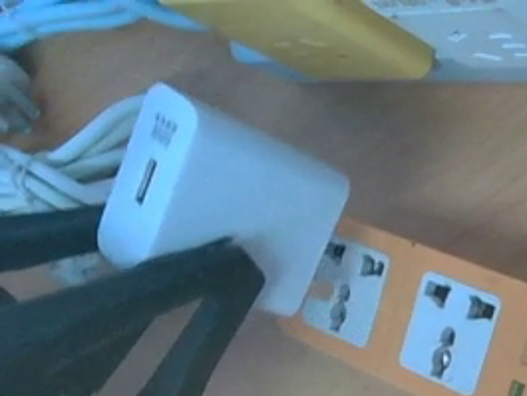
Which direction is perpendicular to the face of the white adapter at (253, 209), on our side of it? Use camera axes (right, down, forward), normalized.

x=0.41, y=0.36, z=-0.83

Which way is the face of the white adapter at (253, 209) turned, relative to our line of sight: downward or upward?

downward

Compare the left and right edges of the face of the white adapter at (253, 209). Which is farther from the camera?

the right edge

